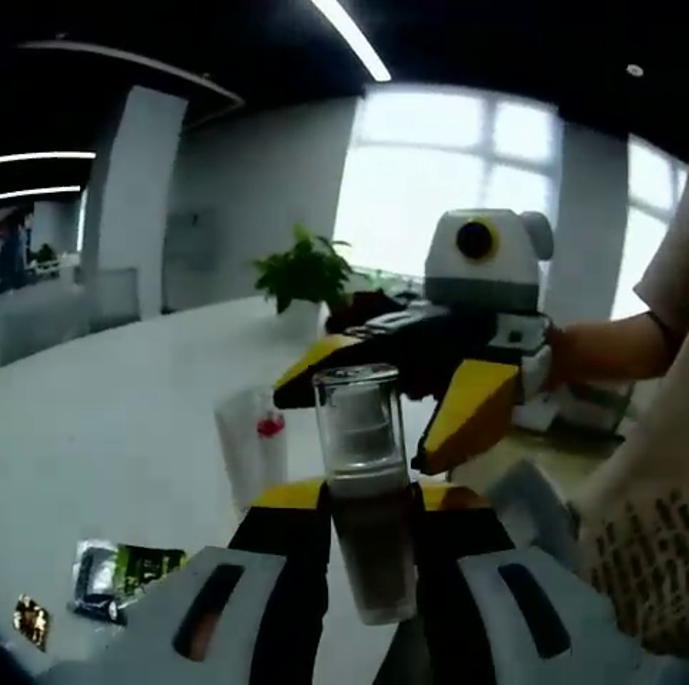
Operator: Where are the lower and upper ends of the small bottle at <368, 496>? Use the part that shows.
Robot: <388, 622> and <349, 366>
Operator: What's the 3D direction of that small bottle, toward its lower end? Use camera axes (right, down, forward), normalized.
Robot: (0.13, 0.99, 0.09)
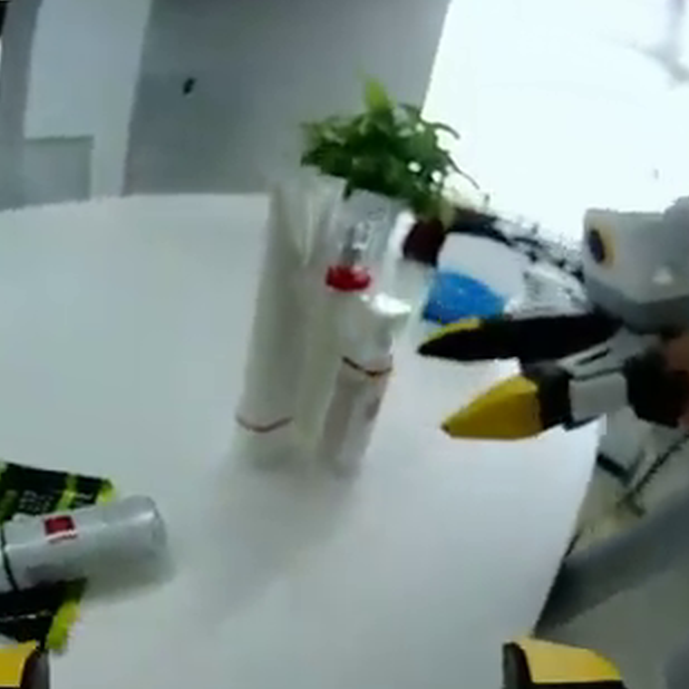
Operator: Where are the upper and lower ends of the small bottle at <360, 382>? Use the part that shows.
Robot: <383, 294> and <335, 470>
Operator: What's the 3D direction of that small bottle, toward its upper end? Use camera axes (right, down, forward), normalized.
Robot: (0.22, -0.91, -0.34)
